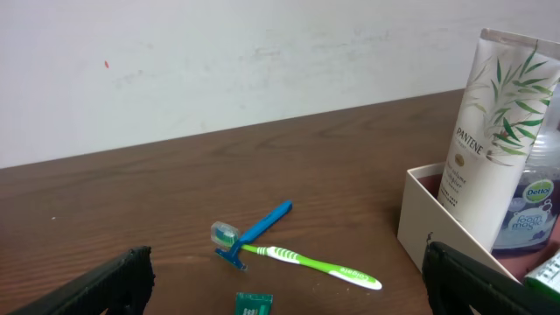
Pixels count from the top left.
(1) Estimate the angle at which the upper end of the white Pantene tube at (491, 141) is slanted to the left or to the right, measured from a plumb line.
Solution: 3 deg left
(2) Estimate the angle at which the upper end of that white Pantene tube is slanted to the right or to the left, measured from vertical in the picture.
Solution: 14 deg right
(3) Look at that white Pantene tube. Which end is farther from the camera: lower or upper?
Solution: lower
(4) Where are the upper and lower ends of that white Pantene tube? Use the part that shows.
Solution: (521, 26) and (466, 243)
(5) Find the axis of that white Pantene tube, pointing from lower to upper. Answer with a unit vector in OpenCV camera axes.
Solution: [-0.02, -0.94, -0.35]
